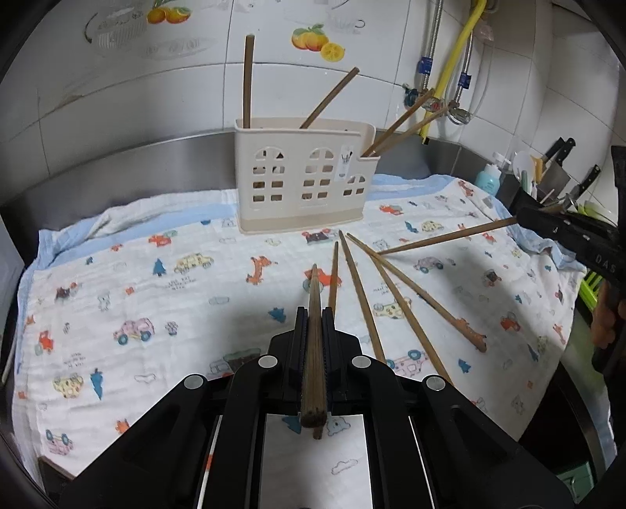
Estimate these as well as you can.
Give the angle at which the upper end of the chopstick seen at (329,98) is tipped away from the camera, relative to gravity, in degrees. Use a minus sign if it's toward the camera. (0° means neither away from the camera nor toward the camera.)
-4
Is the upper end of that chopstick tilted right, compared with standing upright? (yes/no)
yes
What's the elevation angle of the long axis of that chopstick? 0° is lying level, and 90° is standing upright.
59 degrees
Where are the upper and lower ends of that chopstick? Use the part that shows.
(358,68) and (301,129)
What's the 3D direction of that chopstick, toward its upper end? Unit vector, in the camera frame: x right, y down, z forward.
(0.61, -0.51, -0.61)
